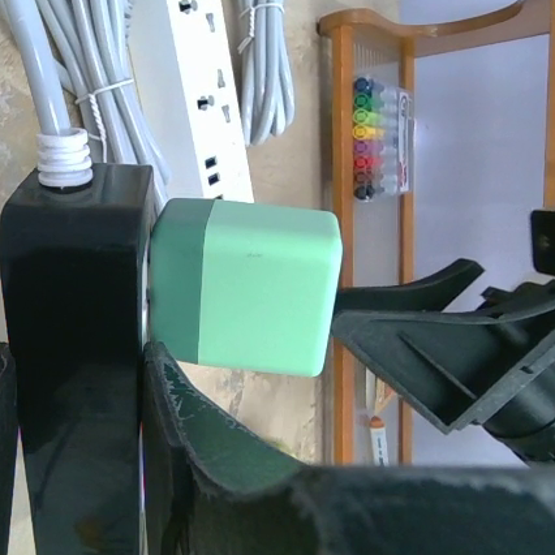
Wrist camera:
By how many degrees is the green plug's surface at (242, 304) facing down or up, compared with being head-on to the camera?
Down by 28°.
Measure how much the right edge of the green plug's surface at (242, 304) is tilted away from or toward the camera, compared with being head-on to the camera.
Away by 4°.
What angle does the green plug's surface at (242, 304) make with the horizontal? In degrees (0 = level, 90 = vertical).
58°.
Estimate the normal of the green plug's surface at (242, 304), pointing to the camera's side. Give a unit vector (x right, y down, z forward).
(0.11, 0.43, -0.89)
